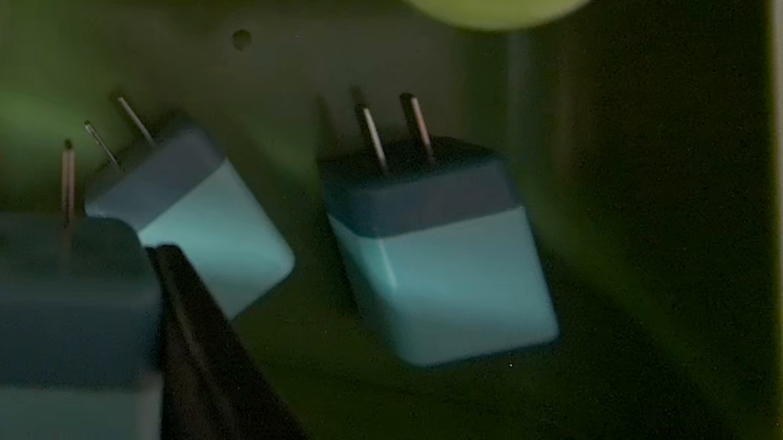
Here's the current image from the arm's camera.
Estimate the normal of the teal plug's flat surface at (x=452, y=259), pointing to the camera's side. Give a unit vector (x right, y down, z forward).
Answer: x=0.46, y=0.25, z=-0.85
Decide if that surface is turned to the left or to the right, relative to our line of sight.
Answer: Right
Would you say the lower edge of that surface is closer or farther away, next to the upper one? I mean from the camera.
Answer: Farther away
